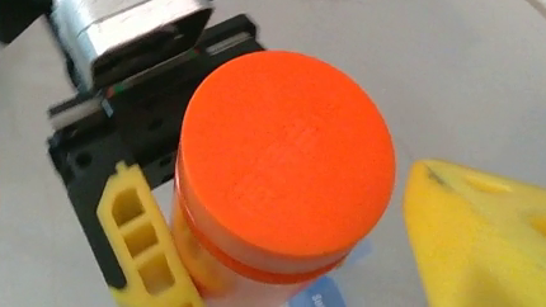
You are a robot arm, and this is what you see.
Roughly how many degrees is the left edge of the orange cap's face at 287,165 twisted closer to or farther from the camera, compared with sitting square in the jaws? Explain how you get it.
Normal (right, down, forward): [0.22, -0.28, -0.93]
Line between the fingertips: [0.99, -0.02, 0.15]
Result: closer by 5 degrees
